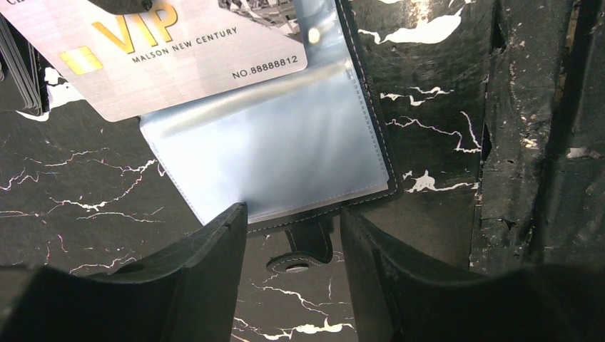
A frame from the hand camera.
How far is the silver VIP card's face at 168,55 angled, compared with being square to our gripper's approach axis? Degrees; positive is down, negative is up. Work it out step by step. Normal (right, down, forward): x=0.08, y=0.76, z=-0.65
Fingers: x=-0.01, y=-0.76, z=0.65
Result: 0
